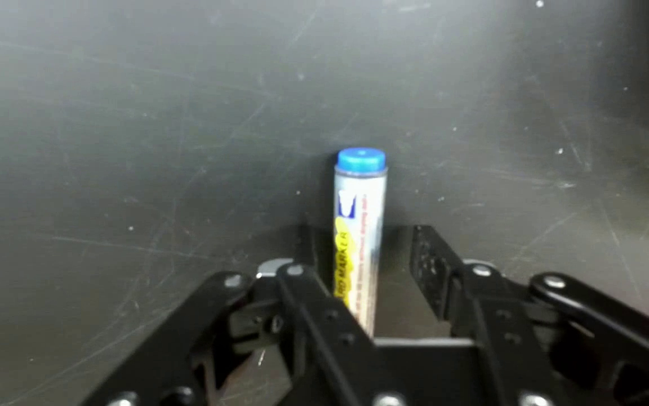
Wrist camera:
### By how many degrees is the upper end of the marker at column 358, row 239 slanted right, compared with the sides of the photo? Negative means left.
2

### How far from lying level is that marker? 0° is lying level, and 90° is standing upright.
1°

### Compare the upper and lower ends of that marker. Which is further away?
Lower

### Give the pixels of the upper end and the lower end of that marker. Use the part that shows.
column 361, row 148 and column 356, row 334

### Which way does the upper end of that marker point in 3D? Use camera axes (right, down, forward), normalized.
(-0.01, -0.93, -0.38)

